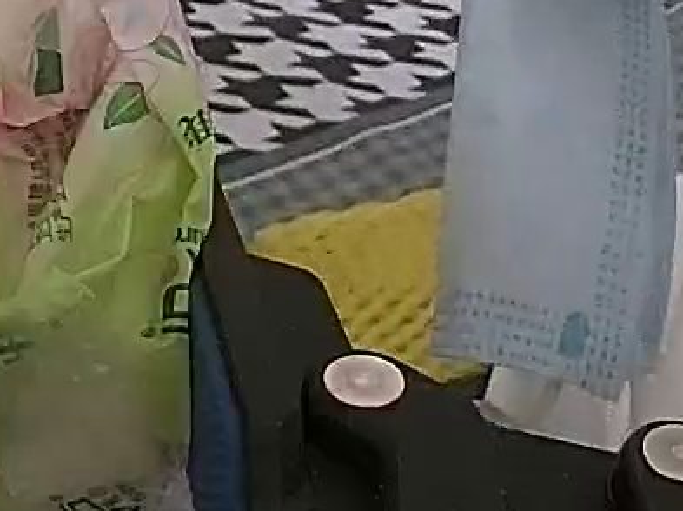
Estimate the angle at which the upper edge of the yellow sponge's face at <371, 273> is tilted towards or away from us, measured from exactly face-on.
44° away
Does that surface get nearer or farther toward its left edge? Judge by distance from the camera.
nearer
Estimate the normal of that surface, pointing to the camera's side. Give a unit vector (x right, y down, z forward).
x=0.23, y=-0.69, z=-0.69
